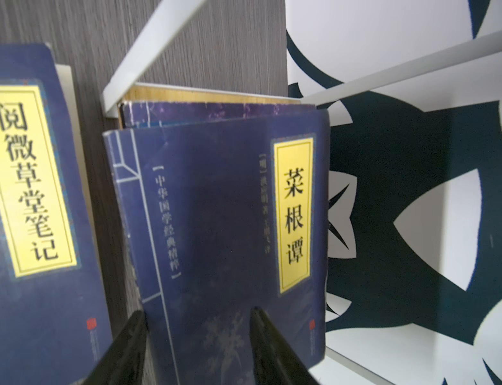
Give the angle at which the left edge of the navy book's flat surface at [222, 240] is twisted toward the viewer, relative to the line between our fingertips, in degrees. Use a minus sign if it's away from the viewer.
30

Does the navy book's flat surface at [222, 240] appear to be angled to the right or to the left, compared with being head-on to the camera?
to the right

